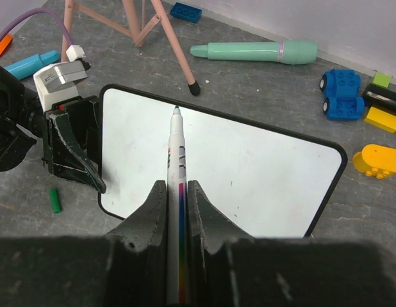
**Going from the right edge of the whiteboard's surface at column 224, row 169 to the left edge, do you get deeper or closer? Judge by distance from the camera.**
deeper

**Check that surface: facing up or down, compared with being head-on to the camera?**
down

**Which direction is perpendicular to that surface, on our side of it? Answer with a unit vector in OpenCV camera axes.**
[-0.29, 0.41, -0.86]

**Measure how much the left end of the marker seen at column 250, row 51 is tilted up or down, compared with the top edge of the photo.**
up by 1 degree

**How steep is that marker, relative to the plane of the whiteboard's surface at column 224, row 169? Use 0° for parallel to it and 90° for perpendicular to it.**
7 degrees

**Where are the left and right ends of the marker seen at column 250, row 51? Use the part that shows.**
column 190, row 50 and column 317, row 53

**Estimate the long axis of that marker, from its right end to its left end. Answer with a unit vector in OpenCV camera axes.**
[-0.98, -0.09, 0.15]

